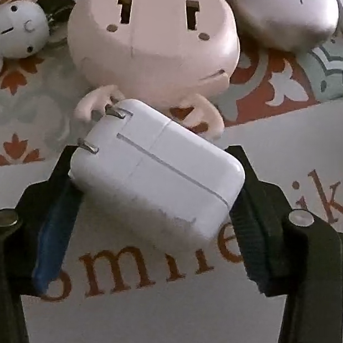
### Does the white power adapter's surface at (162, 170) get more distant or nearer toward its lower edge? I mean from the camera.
nearer

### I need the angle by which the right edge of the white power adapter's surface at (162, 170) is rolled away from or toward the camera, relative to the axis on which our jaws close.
3 degrees away from the camera

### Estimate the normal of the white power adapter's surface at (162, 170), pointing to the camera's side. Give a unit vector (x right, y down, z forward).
x=0.11, y=-0.34, z=-0.93

